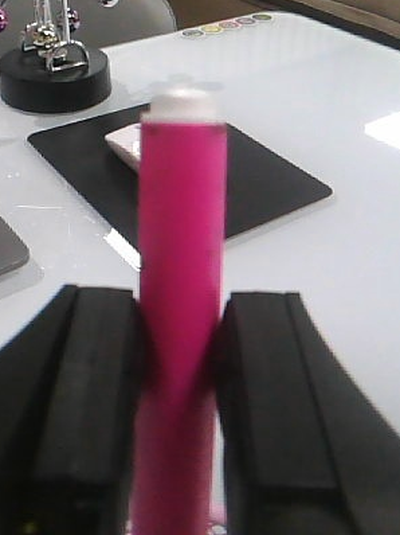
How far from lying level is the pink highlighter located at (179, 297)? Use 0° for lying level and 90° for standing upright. 67°
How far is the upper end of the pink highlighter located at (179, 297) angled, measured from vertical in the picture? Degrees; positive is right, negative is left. 1
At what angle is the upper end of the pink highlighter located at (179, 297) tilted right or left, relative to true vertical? 3° left
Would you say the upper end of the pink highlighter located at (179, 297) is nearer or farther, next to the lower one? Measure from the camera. nearer
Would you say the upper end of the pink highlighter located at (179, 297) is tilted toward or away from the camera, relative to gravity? away from the camera
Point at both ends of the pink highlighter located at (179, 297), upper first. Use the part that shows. (181, 89) and (176, 534)
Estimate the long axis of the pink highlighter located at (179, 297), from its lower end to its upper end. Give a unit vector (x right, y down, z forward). [0.02, -0.96, -0.28]
